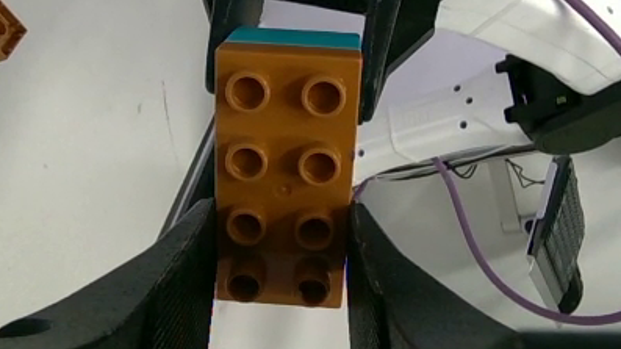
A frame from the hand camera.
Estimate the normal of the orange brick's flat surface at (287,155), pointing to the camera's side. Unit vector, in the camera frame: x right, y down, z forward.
x=-0.04, y=0.33, z=-0.94
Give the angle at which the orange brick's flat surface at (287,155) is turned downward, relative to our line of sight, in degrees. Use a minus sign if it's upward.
17
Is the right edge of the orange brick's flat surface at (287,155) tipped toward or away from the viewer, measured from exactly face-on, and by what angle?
toward the viewer by 4°
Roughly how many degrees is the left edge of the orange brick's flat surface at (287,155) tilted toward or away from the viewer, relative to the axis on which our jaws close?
away from the viewer by 2°
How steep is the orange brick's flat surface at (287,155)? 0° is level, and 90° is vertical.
75°
